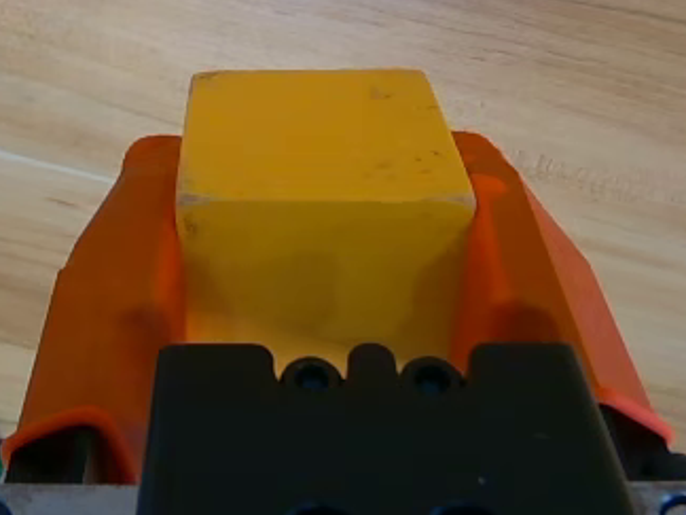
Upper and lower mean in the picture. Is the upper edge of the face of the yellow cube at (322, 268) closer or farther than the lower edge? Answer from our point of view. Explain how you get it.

Normal (right, down, forward): (0.06, 0.64, -0.76)
Result: closer

